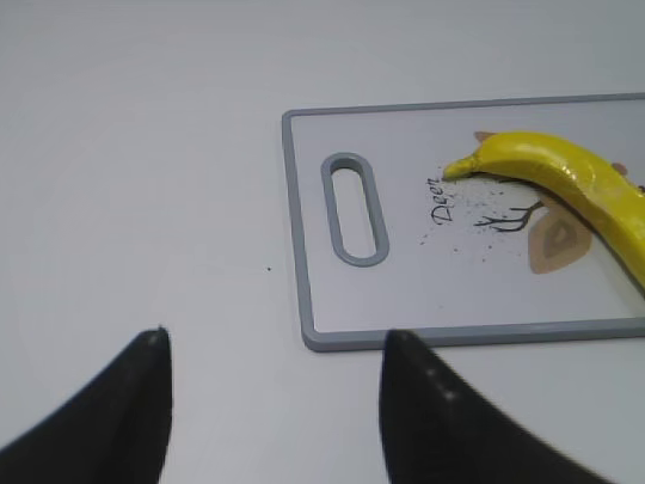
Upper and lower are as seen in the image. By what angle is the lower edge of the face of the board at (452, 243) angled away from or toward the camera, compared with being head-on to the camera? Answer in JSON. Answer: {"direction": "toward", "degrees": 39}
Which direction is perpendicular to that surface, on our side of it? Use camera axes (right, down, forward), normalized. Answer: (0.03, -0.62, -0.79)
